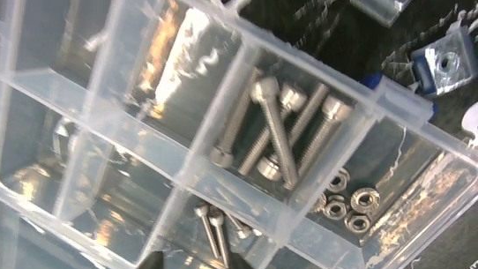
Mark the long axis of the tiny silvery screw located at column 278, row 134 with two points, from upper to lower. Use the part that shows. column 261, row 79 and column 294, row 187
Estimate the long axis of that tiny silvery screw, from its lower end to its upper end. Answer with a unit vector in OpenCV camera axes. [-0.33, -0.91, -0.24]
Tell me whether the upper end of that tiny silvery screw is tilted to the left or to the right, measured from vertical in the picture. Left
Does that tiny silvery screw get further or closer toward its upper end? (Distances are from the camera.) Closer
